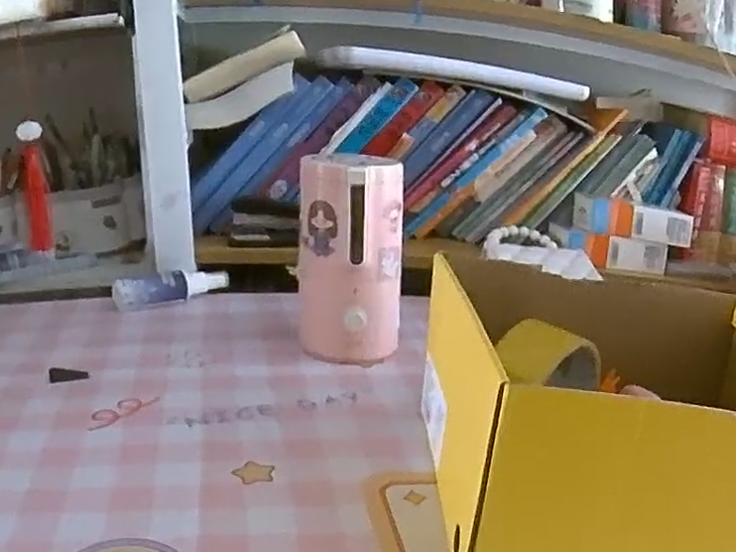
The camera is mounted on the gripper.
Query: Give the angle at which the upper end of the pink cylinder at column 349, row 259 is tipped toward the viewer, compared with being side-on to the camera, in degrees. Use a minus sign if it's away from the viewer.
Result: 13
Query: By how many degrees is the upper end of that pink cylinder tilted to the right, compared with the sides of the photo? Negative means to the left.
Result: 2
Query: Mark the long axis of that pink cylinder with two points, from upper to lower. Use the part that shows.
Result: column 352, row 155 and column 345, row 364
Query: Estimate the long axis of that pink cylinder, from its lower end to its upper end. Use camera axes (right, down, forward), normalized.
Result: (0.06, -0.97, -0.25)
